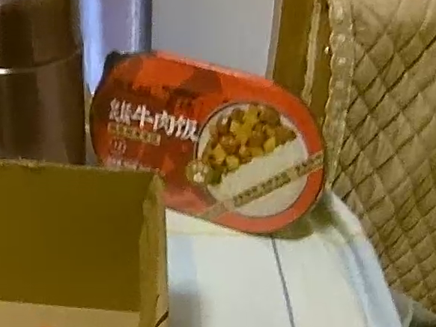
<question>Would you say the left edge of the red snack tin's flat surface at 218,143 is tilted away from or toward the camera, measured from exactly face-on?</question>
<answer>Away from the camera</answer>
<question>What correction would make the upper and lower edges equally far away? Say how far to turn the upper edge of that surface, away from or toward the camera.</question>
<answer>Turn it away from the camera by 15 degrees</answer>
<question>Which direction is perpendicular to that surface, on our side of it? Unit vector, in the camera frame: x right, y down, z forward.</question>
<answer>[-0.22, 0.29, -0.93]</answer>
